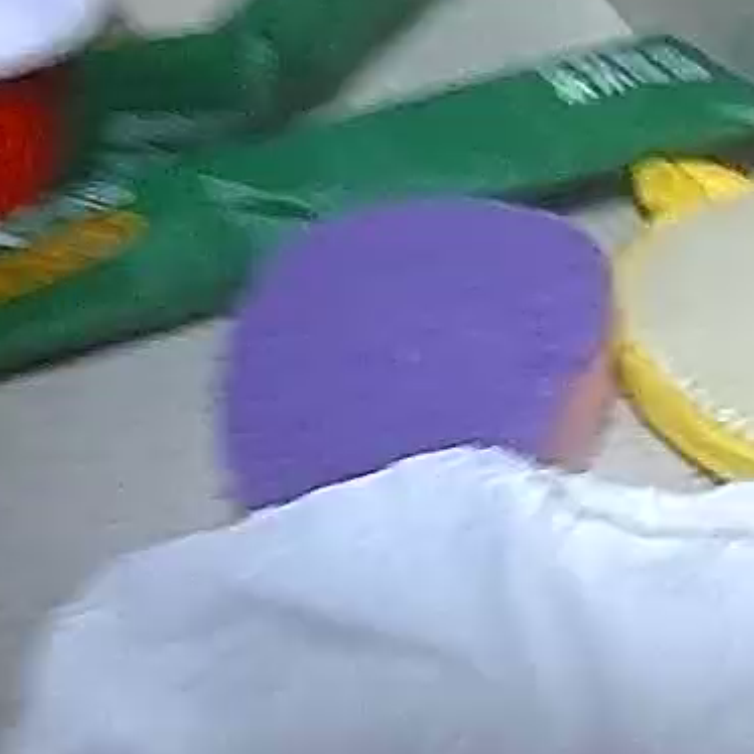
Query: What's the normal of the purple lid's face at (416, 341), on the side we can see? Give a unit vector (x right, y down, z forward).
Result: (-0.02, -0.76, -0.65)
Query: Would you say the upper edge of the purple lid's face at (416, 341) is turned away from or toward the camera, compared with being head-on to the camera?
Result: Away from the camera.
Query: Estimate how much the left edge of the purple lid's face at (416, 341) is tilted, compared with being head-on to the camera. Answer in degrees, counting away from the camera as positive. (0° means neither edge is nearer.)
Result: 1
